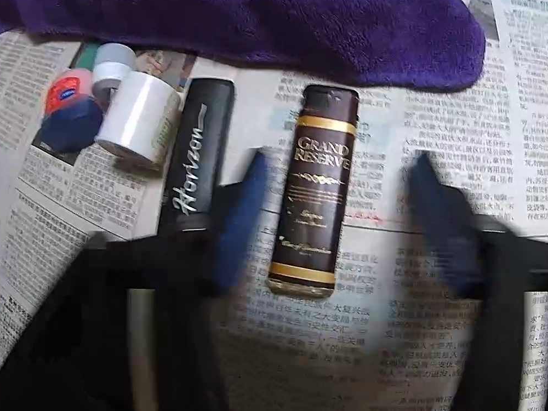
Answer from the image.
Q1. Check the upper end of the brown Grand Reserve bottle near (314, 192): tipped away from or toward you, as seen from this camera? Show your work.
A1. Ends: upper (332, 86); lower (298, 296)
Axis, lower to upper (right, down, forward): [0.20, -0.97, 0.15]
Result: Away.

